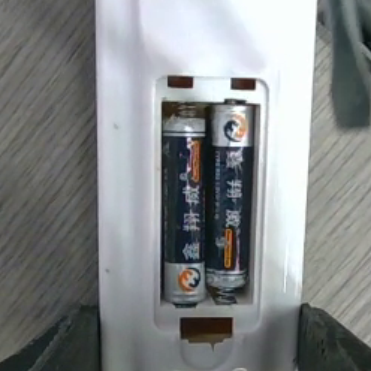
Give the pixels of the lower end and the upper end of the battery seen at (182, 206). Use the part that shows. (185, 305) and (180, 103)
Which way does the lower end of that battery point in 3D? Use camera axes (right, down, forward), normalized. (0.02, 0.99, 0.10)
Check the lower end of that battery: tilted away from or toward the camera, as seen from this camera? Away.
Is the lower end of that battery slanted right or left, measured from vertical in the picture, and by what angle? Right by 1°.
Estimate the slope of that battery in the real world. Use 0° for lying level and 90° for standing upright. 0°.
